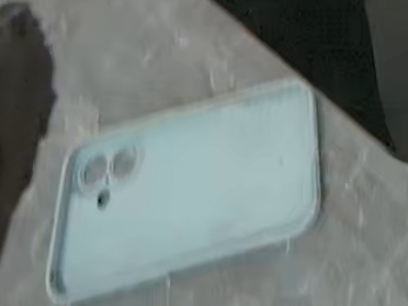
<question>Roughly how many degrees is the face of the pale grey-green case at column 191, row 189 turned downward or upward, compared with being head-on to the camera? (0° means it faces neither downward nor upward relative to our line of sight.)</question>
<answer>upward by 21 degrees</answer>
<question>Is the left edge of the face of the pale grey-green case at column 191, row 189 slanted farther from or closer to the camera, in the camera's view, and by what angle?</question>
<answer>farther from the camera by 24 degrees</answer>
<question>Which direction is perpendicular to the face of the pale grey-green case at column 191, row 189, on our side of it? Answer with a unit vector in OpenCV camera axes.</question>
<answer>[-0.37, -0.36, -0.86]</answer>
